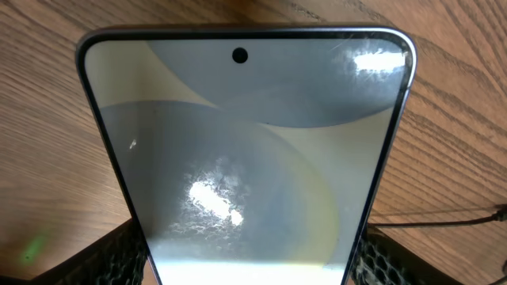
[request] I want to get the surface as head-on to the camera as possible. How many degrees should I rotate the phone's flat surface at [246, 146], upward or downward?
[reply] turn it upward by 33 deg
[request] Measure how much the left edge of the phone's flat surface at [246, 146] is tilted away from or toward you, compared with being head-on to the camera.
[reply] away from me by 6 deg
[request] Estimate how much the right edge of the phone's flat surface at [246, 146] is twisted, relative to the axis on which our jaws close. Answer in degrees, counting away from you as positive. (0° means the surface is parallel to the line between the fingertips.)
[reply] -4
